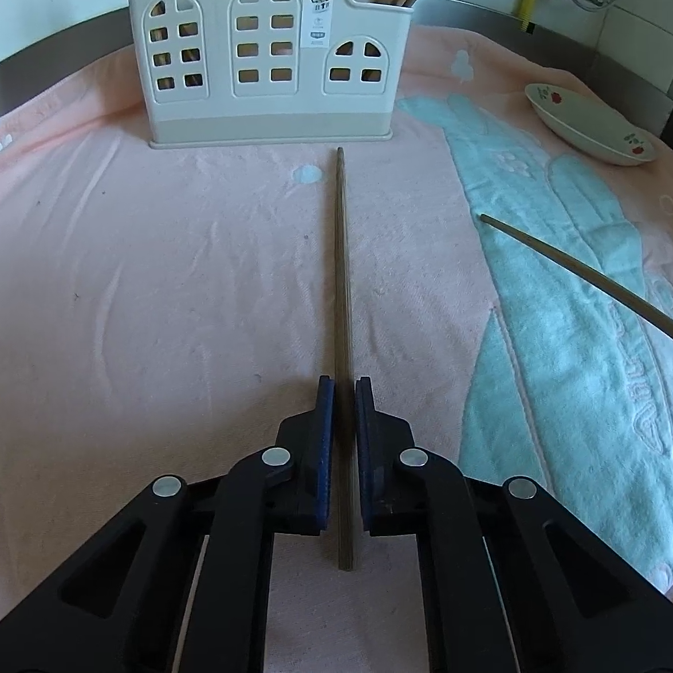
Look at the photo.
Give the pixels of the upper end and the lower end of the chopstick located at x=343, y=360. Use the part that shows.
x=339, y=148 and x=347, y=570
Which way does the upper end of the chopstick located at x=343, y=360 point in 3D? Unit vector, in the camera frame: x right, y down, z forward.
x=-0.01, y=-0.86, z=0.51
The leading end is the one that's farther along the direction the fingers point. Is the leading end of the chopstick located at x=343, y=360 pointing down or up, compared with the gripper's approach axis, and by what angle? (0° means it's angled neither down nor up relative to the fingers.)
up by 38°
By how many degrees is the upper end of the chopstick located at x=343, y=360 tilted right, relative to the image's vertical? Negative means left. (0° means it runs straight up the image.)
-1
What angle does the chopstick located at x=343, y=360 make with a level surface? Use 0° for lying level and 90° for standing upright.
0°
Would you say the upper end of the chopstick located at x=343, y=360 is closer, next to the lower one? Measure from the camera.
no
